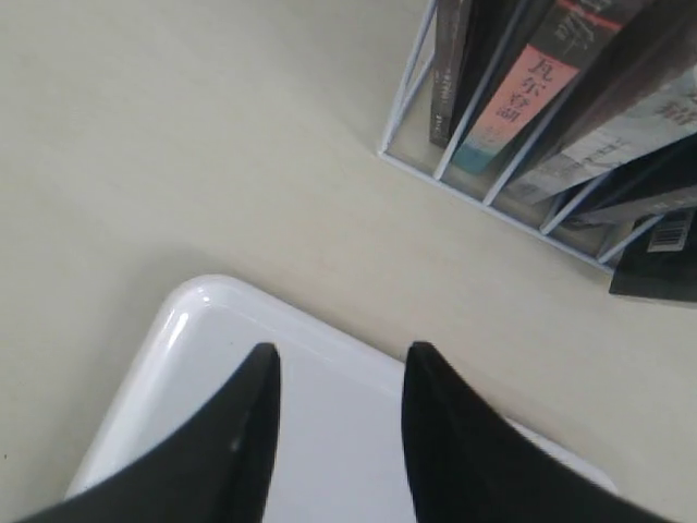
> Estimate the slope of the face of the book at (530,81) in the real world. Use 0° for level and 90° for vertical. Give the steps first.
Normal (right, down, forward): x=-0.54, y=0.84, z=-0.03
Up: x=-0.06, y=-0.07, z=-1.00
Result: 90°
